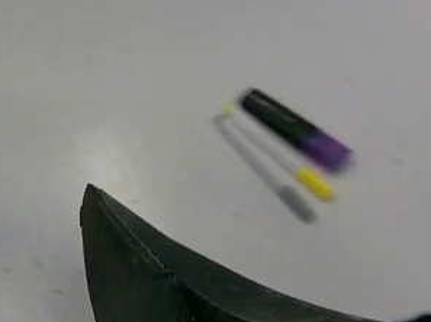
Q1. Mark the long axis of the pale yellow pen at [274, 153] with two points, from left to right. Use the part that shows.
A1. [220, 112] and [333, 198]

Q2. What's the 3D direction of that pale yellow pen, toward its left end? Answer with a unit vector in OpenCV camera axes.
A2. (-0.72, -0.64, 0.27)

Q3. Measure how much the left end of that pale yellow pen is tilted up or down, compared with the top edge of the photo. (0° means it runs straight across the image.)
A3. 37 deg up

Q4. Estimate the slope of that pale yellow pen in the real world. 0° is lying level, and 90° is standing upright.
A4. 1 deg

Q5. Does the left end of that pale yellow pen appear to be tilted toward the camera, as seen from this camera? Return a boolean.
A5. false

